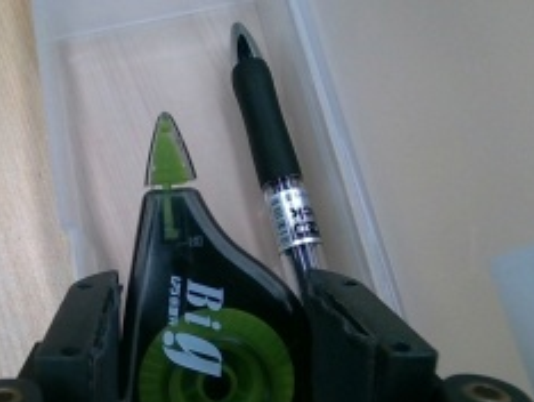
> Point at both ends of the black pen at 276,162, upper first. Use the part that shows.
234,24 and 314,290
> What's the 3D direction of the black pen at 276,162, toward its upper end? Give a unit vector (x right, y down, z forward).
(-0.28, -0.91, 0.30)
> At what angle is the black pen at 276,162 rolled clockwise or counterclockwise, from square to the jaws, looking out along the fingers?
15° counterclockwise
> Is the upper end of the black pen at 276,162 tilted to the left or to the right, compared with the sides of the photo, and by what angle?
17° to the left
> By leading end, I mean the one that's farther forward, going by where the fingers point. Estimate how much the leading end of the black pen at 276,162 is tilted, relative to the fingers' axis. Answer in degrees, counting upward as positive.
59
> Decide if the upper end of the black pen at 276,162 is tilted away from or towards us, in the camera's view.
away from us
